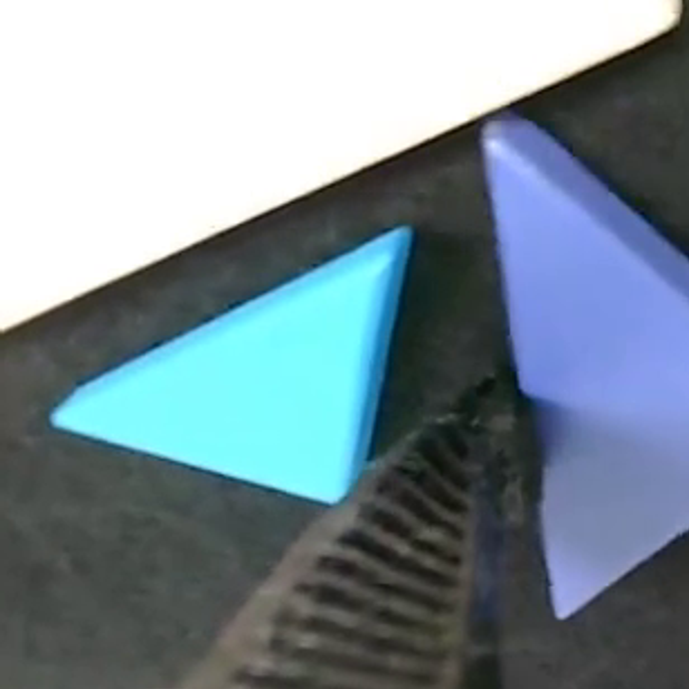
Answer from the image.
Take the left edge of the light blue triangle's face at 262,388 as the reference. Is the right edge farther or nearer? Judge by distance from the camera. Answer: Nearer.
